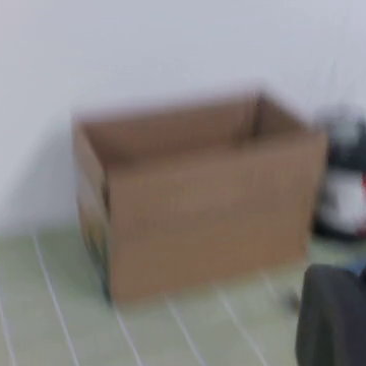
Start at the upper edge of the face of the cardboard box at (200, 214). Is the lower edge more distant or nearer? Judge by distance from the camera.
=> more distant
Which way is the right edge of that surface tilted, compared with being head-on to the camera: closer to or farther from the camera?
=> farther
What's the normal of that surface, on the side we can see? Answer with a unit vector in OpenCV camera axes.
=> [0.40, 0.51, -0.76]
